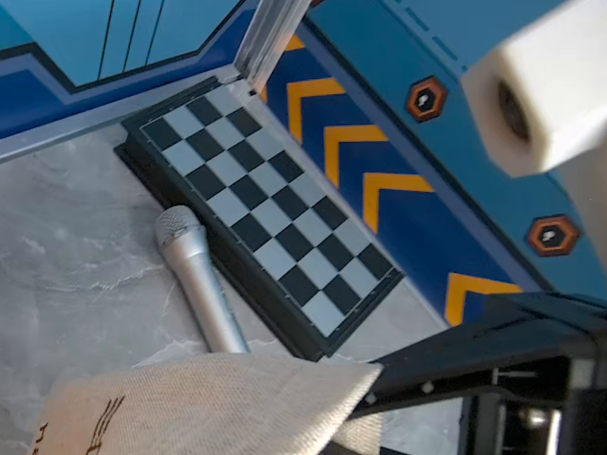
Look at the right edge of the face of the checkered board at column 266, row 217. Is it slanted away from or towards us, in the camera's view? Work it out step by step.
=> Normal (right, down, forward): x=0.52, y=-0.57, z=-0.64
Result: Away
